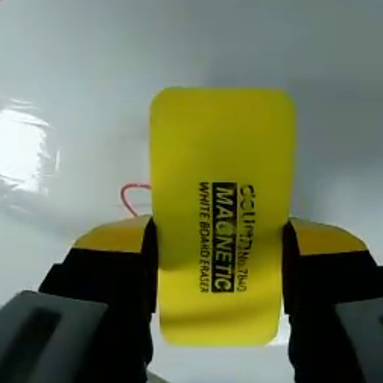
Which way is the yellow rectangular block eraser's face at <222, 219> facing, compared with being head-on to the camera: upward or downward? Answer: downward
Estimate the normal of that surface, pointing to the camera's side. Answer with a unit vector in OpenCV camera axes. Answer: [-0.09, 0.25, -0.96]
